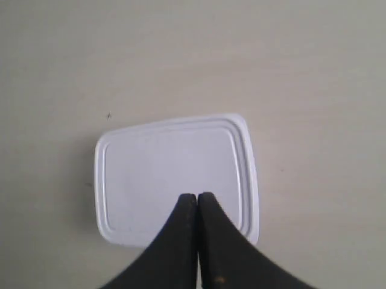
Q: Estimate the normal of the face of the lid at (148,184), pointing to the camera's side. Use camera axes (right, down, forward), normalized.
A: x=-0.32, y=-0.20, z=-0.93
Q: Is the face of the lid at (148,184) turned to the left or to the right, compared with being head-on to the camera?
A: Left
